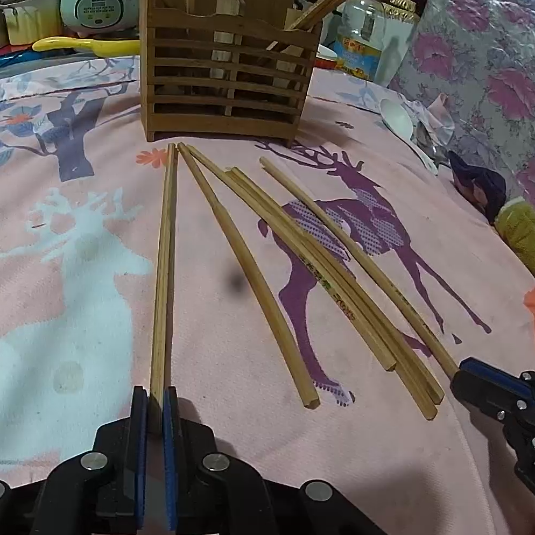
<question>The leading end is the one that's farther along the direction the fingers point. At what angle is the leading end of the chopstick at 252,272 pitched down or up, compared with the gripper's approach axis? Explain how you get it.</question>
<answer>Ends: upper 178,143; lower 313,408
Axis, lower to upper (right, down, forward): (-0.41, -0.74, 0.54)
Fingers: (-0.34, -0.13, 0.93)
Result: up by 41°</answer>
